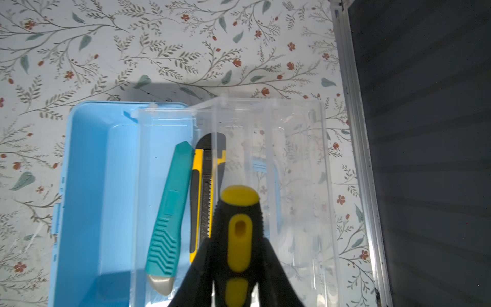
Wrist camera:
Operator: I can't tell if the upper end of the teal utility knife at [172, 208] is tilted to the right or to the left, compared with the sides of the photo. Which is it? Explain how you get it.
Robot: Ends: upper [185, 141]; lower [155, 296]
Result: Right.
